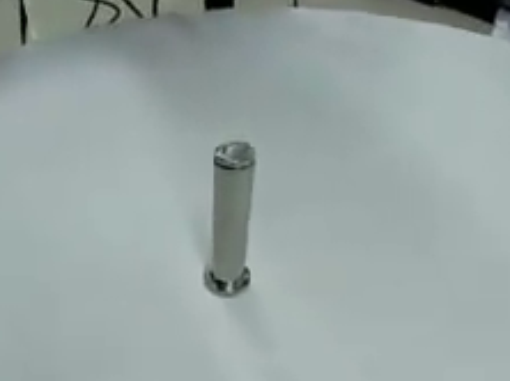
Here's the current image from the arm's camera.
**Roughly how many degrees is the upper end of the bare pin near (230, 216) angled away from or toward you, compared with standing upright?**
3° toward

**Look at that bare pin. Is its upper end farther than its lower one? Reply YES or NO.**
NO

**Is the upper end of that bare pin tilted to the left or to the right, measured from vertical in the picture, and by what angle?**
4° right

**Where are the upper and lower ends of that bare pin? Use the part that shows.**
(236, 140) and (224, 292)

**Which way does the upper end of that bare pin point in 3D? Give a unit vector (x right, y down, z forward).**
x=0.10, y=-0.76, z=-0.64

